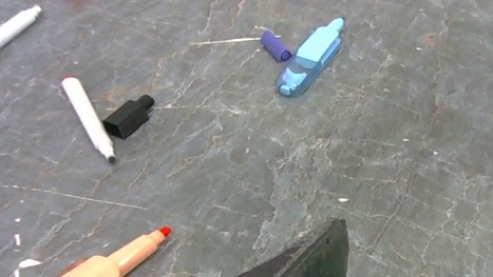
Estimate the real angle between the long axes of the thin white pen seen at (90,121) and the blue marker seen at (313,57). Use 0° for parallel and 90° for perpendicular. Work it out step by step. Ends: upper (66,77); lower (113,163)
Axis, lower to upper (right, down, forward): x=-0.42, y=-0.63, z=0.65
Other ends: upper (343,19); lower (282,95)
Other axis, lower to upper: x=0.49, y=-0.67, z=0.56
Result: 54°.
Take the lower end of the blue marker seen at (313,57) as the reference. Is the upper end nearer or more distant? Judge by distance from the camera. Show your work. Ends: upper (343,19); lower (282,95)
Axis, lower to upper (right, down, forward): x=0.49, y=-0.67, z=0.56
Result: More distant.
